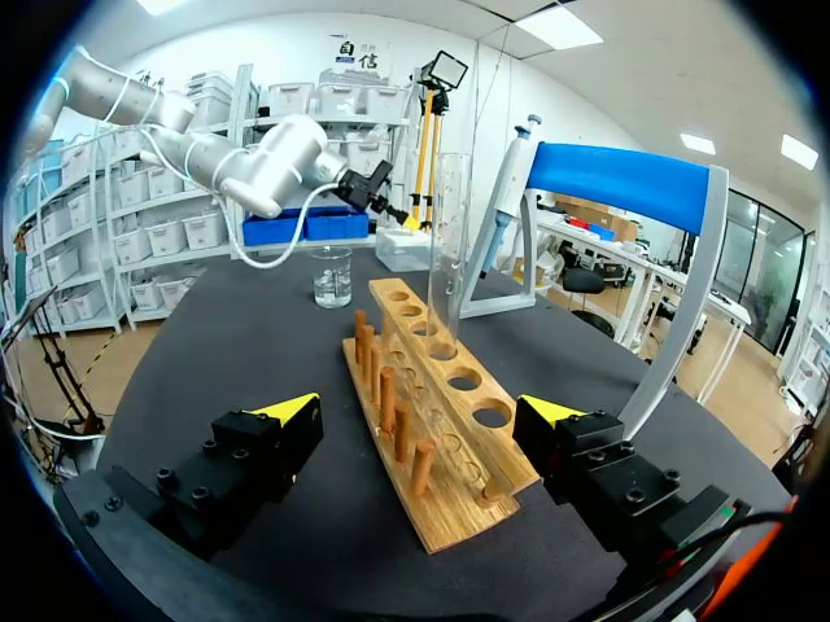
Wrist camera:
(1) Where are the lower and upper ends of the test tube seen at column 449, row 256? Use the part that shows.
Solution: column 440, row 359 and column 454, row 153
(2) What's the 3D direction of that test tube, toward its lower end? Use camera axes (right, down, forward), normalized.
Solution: [-0.02, 0.88, 0.48]
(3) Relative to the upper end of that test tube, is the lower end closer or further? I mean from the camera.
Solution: Further.
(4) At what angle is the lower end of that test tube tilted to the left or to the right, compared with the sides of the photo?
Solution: Left by 4 deg.
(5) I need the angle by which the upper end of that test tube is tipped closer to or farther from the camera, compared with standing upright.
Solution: Closer by 1 deg.
